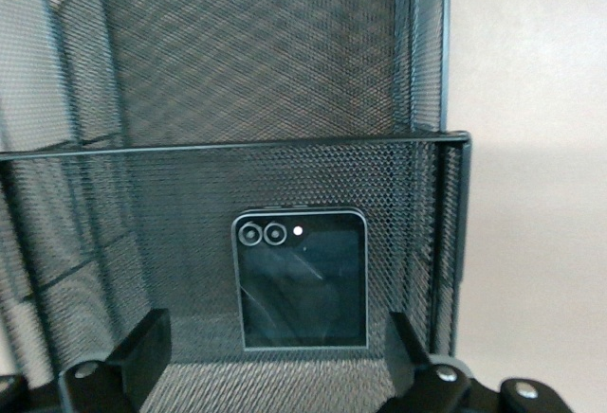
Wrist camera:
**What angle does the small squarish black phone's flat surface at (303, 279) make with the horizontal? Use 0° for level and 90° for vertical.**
0°

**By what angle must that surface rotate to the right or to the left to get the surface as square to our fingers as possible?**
turn it 1° right

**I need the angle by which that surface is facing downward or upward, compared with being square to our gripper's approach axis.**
7° down

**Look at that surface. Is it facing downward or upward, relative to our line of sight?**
down

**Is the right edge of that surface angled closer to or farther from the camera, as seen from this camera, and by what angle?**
1° closer

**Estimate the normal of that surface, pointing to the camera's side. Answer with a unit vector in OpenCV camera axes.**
(-0.01, 0.29, -0.96)

